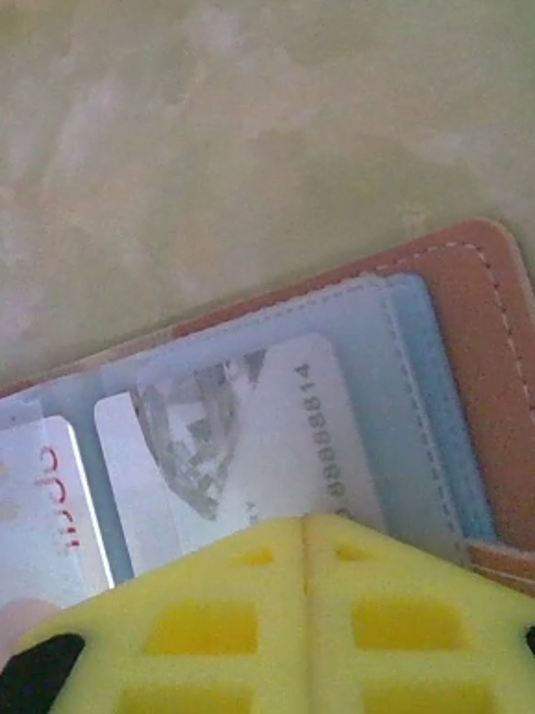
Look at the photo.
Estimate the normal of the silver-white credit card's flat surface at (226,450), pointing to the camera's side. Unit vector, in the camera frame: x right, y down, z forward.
x=-0.63, y=0.10, z=-0.77

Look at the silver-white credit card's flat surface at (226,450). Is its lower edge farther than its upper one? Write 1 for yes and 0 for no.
1

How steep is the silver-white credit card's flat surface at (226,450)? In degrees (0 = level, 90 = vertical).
4 degrees

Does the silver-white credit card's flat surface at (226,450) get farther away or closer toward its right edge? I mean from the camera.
closer

